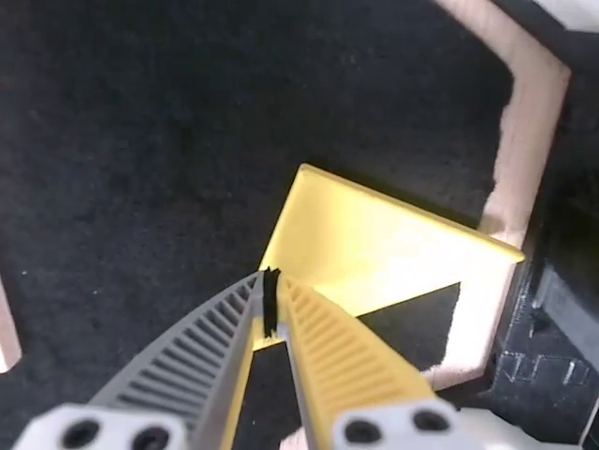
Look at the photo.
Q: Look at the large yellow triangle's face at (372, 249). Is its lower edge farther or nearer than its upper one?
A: farther
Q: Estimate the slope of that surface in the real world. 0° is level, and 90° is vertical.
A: 2°
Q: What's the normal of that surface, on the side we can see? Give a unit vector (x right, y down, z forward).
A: x=-0.03, y=0.41, z=-0.91
